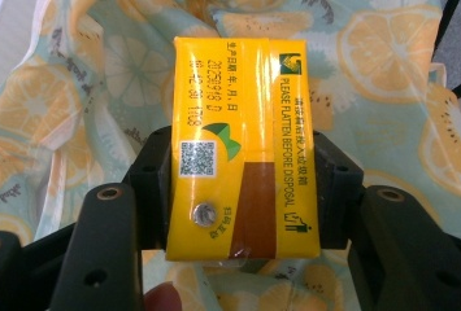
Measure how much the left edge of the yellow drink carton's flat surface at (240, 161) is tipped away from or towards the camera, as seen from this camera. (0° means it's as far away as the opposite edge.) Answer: 6° towards
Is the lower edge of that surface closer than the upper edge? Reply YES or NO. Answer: YES
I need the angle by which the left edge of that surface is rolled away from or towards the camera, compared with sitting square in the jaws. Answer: 1° towards
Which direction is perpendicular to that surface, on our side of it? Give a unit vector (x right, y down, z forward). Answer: (0.07, -0.22, -0.97)
